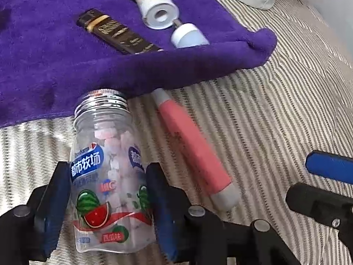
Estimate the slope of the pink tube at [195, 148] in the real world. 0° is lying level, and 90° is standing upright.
0°.
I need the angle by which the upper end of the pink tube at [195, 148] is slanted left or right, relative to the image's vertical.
Left by 32°.
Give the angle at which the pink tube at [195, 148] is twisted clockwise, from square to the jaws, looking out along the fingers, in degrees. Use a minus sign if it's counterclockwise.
-34
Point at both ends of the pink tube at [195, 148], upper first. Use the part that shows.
[156, 89] and [230, 208]
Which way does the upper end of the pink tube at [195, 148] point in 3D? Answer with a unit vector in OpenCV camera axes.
[-0.53, -0.82, 0.21]
